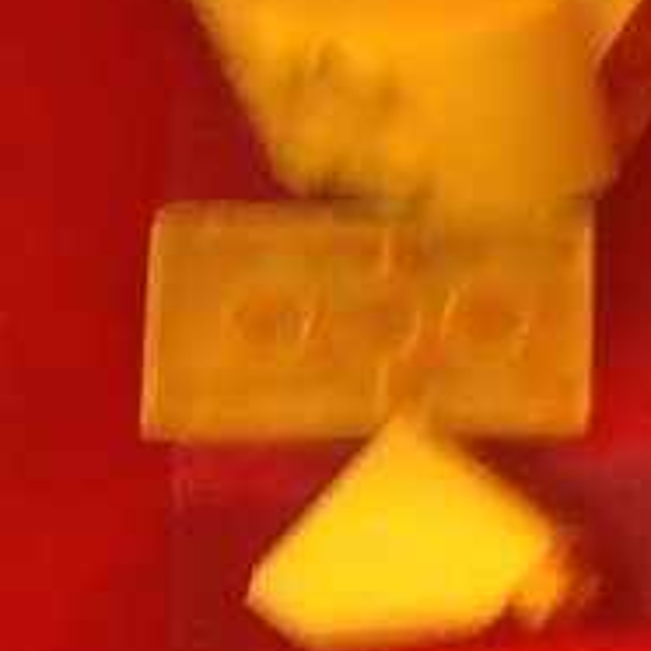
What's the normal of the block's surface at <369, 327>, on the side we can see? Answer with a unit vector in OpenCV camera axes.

[-0.38, -0.22, -0.90]

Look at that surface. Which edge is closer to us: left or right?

Right.

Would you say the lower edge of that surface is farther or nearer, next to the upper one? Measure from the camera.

Nearer.

